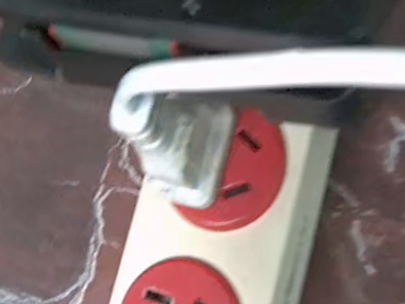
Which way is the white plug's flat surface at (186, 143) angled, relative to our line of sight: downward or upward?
down
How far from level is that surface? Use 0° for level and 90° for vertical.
75°
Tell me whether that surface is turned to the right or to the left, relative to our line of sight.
right
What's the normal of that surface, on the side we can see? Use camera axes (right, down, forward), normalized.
x=0.82, y=0.16, z=-0.56
